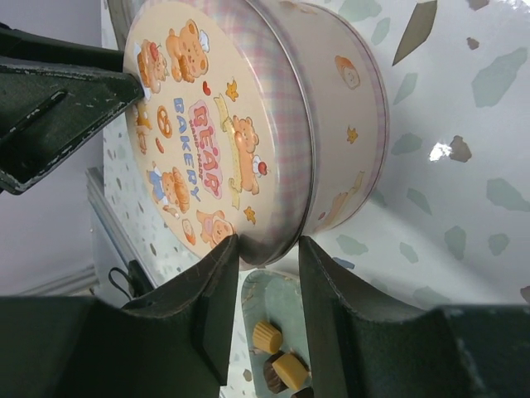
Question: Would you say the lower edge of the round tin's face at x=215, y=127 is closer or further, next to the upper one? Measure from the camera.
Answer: further

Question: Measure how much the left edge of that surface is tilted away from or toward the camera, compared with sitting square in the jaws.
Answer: away by 44 degrees

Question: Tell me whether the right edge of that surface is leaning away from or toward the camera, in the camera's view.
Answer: toward

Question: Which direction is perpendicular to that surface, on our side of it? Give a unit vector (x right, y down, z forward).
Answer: (-0.71, 0.31, -0.63)

